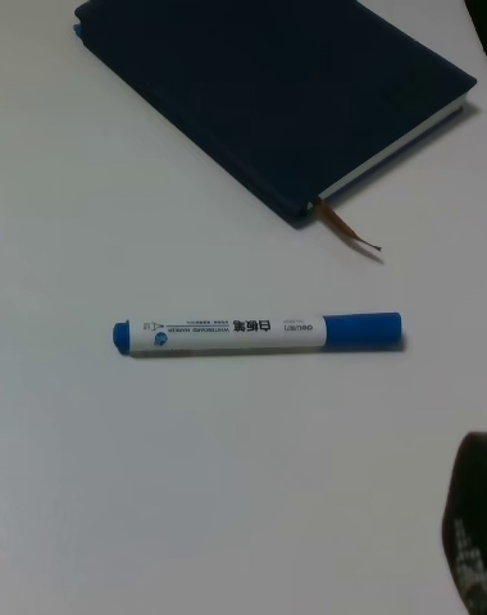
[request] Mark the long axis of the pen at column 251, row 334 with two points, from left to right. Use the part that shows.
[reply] column 113, row 339 and column 401, row 329
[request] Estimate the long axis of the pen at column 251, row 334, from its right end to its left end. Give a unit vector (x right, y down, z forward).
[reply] [-0.97, 0.03, -0.25]
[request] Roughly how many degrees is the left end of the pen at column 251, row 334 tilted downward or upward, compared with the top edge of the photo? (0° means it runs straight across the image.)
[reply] Down by 2°.
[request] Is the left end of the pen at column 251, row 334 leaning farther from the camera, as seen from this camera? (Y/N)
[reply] N
